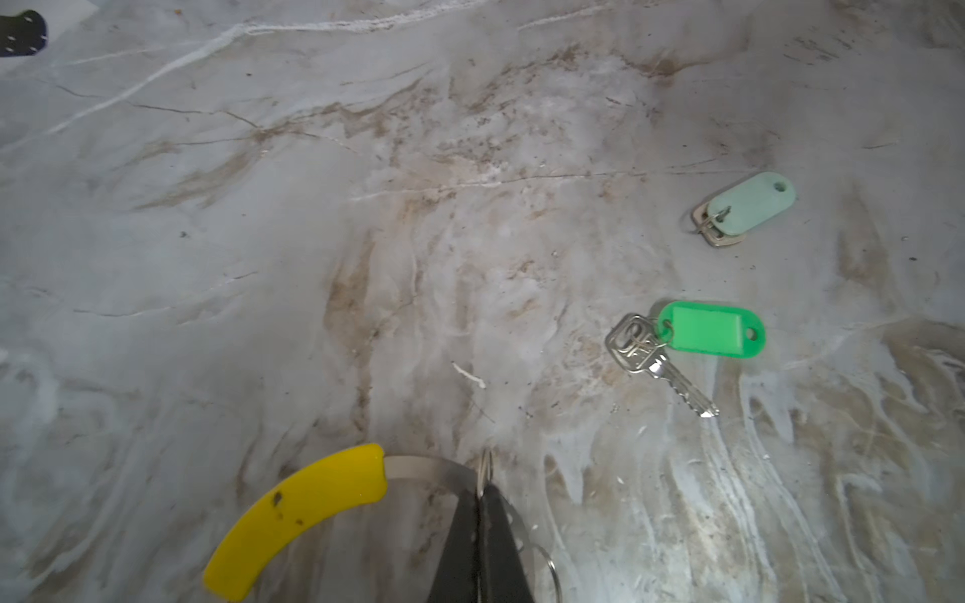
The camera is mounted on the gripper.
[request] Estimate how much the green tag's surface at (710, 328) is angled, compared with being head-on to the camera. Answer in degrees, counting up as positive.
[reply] 14
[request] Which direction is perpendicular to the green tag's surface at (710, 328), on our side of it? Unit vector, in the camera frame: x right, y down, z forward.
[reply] x=0.01, y=-0.27, z=-0.96
